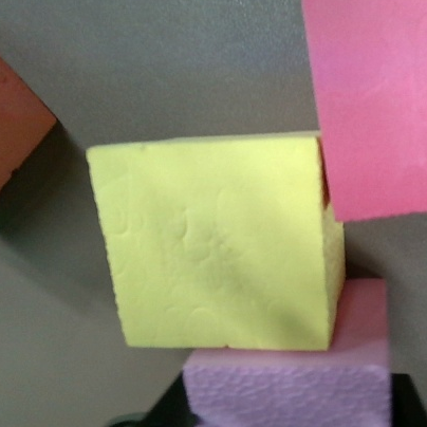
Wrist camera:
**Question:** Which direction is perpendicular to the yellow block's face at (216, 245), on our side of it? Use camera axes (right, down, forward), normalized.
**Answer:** [-0.33, 0.22, -0.92]

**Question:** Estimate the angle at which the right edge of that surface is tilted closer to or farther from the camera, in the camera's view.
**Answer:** Closer by 20°

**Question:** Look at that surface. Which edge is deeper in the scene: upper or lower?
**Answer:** Lower

